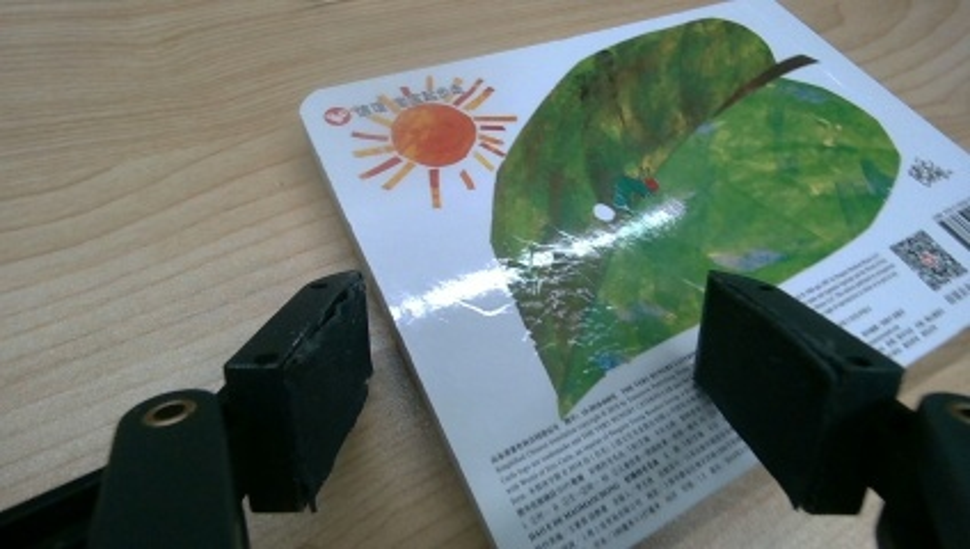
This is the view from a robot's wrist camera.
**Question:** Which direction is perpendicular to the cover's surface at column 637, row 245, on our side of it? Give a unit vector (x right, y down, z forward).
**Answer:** x=0.12, y=-0.46, z=-0.88

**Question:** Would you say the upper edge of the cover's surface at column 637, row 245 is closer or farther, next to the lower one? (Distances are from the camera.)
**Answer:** Farther

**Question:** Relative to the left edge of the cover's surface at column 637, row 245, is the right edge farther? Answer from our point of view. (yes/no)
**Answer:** Yes

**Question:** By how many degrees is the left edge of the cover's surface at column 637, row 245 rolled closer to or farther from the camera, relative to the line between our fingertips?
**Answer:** 7° closer

